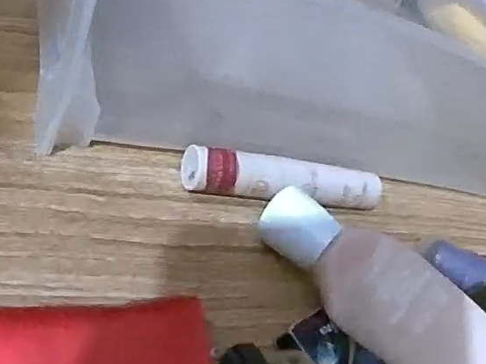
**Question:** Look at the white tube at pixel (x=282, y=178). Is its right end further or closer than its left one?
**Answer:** Further

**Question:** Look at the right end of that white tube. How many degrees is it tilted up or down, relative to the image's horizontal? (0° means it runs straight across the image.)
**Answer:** Down by 7°

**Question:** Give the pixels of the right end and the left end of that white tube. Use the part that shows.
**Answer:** (x=381, y=192) and (x=181, y=166)

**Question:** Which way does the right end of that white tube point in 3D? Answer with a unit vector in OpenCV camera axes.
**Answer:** (0.86, 0.10, 0.50)

